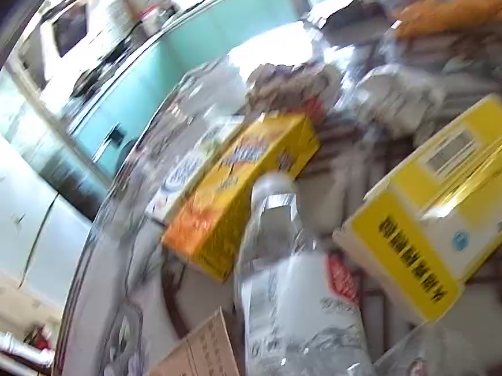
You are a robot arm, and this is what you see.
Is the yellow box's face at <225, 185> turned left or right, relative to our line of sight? left
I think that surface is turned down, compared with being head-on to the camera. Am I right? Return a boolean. false
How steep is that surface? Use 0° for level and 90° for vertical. 0 degrees
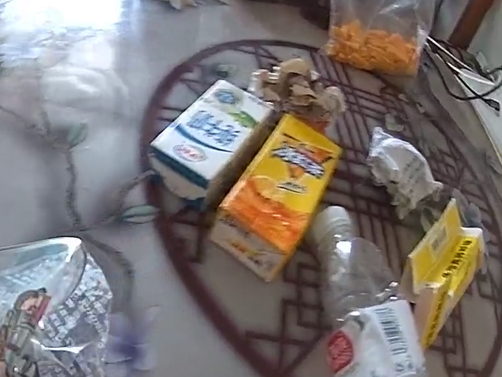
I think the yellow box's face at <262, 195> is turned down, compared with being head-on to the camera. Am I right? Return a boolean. false
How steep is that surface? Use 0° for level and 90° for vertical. 1 degree
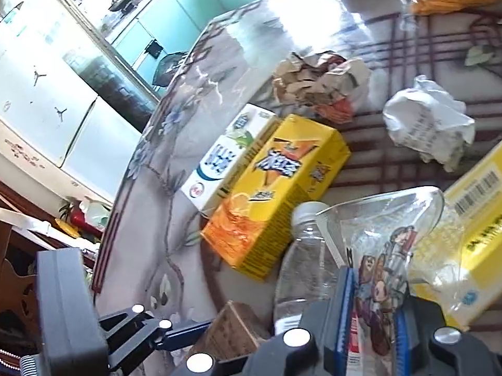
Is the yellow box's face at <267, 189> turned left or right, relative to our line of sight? left
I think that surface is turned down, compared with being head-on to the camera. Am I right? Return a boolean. false
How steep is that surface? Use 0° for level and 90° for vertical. 1 degree
